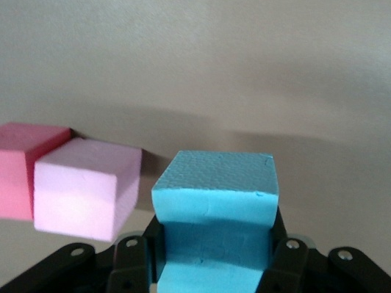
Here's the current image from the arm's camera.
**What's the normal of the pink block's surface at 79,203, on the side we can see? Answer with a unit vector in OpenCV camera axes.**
(-0.15, 0.34, -0.93)

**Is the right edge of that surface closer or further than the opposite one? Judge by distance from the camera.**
closer

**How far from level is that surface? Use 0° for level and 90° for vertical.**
1°

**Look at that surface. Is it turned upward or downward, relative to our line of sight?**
downward

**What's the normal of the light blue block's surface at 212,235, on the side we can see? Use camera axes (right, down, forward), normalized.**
(-0.19, 0.33, -0.92)

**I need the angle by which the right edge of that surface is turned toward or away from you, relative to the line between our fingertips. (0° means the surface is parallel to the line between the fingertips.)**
toward me by 3°

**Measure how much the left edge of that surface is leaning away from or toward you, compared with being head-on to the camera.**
away from me by 9°

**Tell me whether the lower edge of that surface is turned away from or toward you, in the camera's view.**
away from me

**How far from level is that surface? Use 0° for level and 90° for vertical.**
2°

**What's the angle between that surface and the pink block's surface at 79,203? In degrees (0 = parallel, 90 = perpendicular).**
2°

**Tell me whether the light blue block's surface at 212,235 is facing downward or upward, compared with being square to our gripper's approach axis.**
downward

